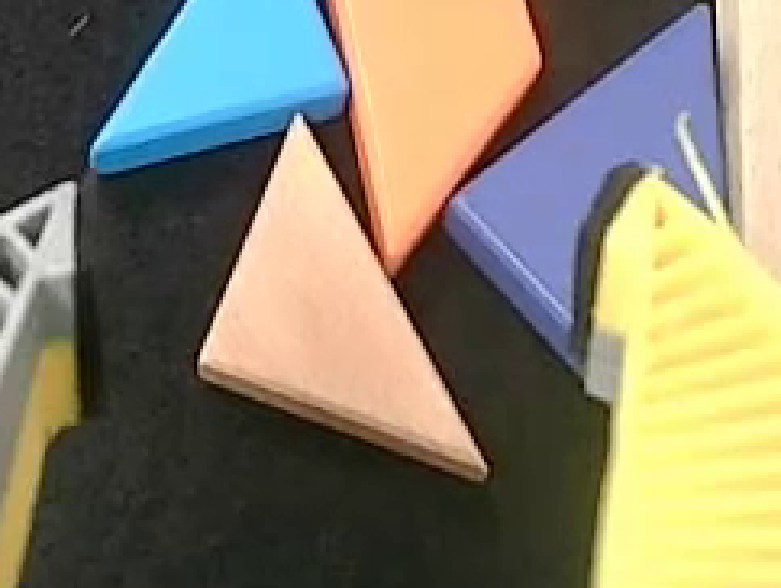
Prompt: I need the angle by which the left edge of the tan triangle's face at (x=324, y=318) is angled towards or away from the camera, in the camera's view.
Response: 8° towards.

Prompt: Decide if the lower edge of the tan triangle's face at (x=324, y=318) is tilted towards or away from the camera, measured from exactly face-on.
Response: Towards.

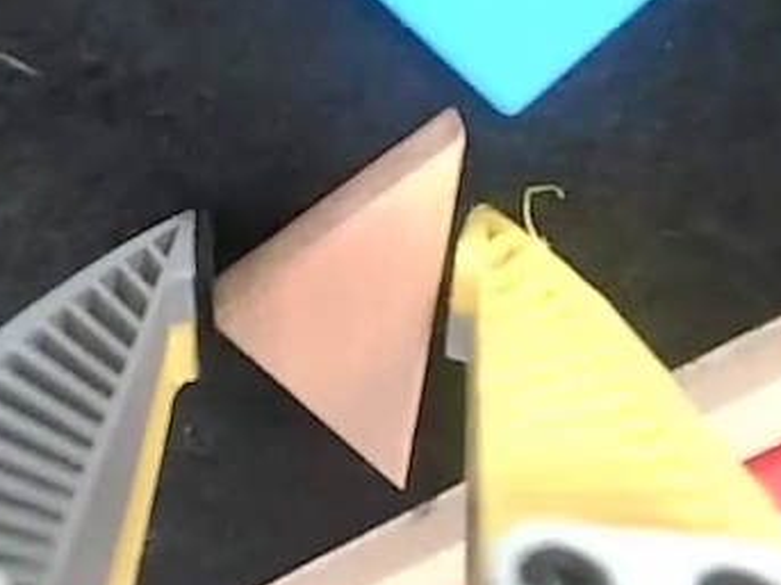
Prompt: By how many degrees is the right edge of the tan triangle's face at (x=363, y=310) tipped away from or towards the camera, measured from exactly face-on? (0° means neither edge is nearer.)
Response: 7° away.

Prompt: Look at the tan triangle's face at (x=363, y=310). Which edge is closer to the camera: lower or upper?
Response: Upper.

